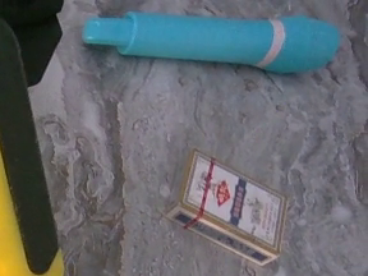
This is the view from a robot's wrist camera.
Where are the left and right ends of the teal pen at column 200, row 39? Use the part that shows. column 83, row 30 and column 336, row 48
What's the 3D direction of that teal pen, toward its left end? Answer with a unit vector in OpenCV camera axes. (-0.83, -0.08, -0.55)
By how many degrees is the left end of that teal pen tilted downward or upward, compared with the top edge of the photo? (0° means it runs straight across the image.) Up by 4 deg.
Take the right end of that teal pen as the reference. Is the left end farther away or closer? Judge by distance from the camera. Closer.
